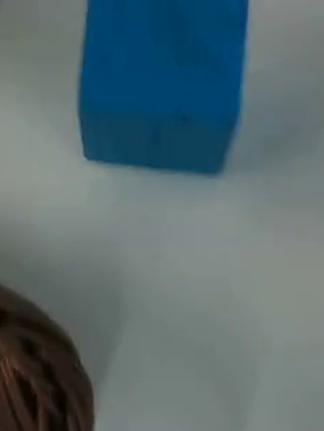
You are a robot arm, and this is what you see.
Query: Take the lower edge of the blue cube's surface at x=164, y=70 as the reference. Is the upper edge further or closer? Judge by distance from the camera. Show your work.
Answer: Normal (right, down, forward): x=0.07, y=-0.25, z=-0.97
Result: further
